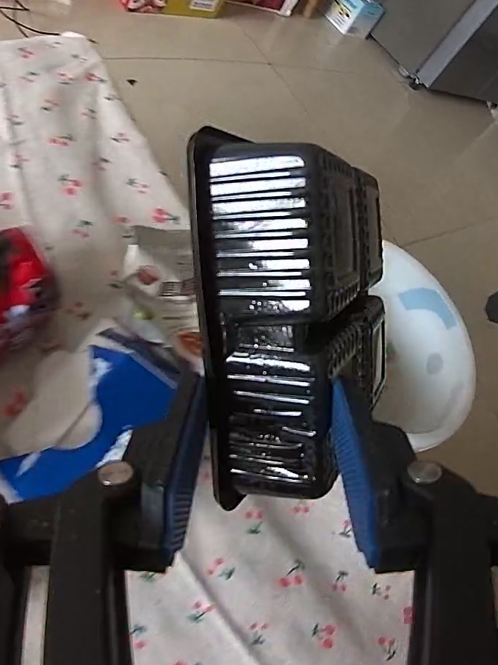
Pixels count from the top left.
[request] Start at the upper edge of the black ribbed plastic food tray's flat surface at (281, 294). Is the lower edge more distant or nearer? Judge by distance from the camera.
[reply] More distant
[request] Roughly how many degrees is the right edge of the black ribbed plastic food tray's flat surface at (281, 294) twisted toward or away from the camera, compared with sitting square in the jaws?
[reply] Toward the camera by 14 degrees
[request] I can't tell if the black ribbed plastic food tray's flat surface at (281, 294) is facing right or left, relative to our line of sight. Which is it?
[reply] Left
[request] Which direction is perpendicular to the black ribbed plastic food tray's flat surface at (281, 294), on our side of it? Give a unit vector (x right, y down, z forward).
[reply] (-0.27, 0.22, -0.94)
